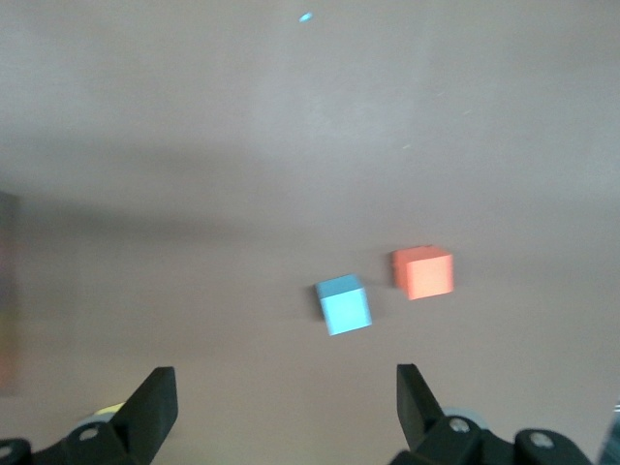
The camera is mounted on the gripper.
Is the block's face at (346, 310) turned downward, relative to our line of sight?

yes

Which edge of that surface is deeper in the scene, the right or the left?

the right edge

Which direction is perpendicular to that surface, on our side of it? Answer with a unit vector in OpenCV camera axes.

[0.10, 0.22, -0.97]

